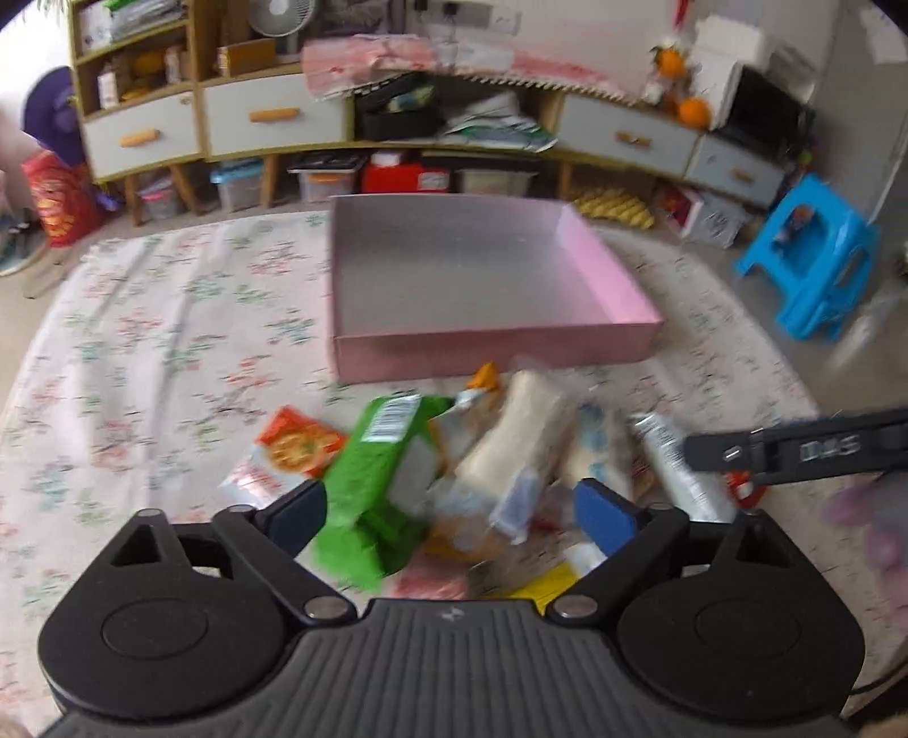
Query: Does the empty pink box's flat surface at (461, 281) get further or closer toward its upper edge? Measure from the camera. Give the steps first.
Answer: Normal (right, down, forward): (0.14, -0.64, -0.76)
Result: Further
